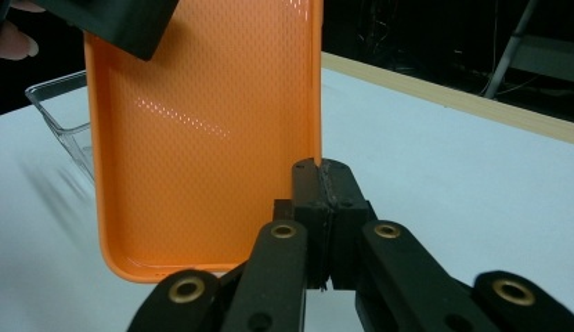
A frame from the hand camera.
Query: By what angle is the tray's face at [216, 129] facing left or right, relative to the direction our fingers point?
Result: right by 4 degrees
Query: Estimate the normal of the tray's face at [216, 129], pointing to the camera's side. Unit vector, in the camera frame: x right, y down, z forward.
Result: (0.06, 0.12, -0.99)
